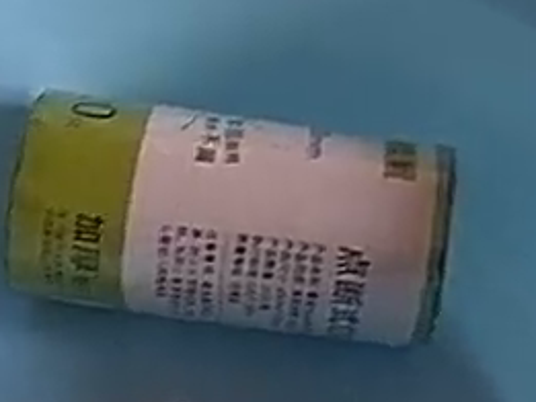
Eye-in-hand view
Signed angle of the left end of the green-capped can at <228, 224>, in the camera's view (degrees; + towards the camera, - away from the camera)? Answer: -5
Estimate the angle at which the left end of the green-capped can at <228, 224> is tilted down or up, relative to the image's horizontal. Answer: up by 8°
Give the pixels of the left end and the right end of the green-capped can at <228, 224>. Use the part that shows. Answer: <11, 190> and <446, 255>
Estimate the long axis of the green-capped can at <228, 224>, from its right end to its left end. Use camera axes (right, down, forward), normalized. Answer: x=-0.99, y=-0.14, z=0.06
